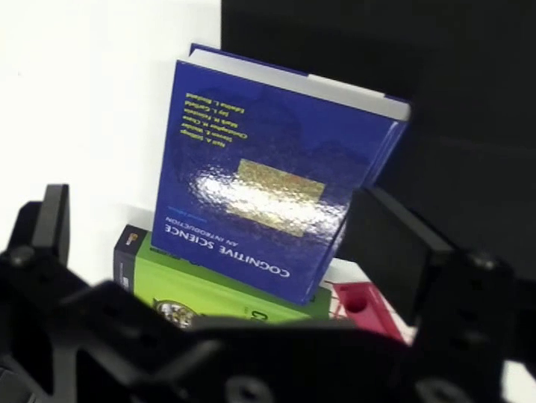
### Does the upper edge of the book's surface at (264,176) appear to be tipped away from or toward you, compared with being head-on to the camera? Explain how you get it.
Normal (right, down, forward): [-0.21, 0.67, -0.71]
Result: toward

